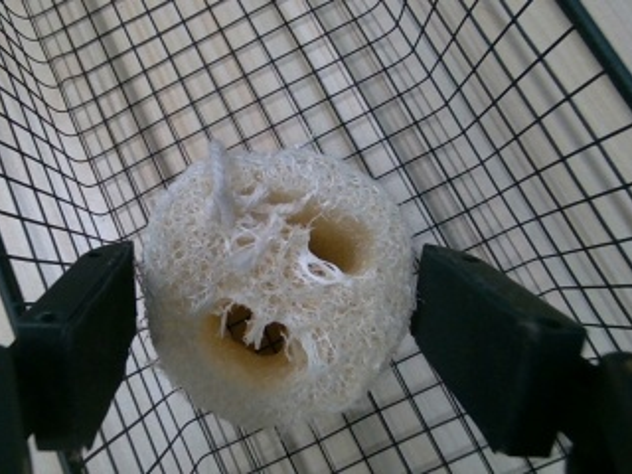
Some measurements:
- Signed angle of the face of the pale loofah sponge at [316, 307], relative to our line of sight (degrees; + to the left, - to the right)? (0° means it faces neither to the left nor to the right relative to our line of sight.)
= -10
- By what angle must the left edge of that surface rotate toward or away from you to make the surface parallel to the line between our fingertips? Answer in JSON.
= {"turn": "toward", "degrees": 1}
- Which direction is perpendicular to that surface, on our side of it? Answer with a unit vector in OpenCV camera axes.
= x=0.17, y=0.04, z=-0.98
